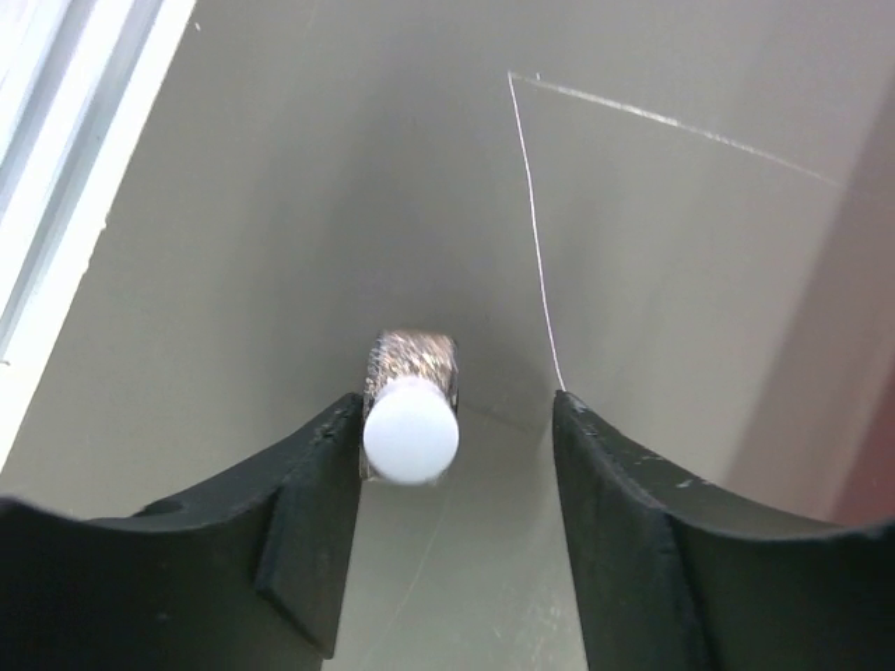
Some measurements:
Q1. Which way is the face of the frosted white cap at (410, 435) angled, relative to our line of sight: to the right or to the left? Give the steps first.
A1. Normal (right, down, forward): x=-0.22, y=-0.52, z=-0.82
Result: left

